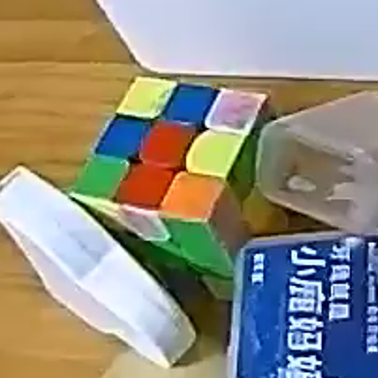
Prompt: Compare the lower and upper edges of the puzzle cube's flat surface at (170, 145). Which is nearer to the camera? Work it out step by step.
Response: Normal (right, down, forward): x=-0.31, y=-0.58, z=-0.75
Result: Lower.

